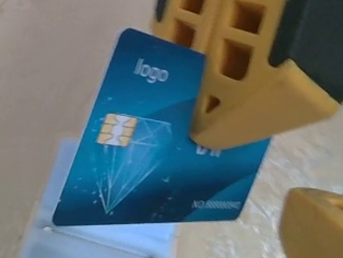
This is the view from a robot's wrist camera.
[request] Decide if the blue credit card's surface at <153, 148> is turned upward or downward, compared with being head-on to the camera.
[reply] downward
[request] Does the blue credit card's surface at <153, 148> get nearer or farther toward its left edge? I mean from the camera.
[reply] nearer
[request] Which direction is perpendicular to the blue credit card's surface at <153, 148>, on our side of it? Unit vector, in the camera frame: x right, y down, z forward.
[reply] x=0.64, y=0.40, z=-0.66
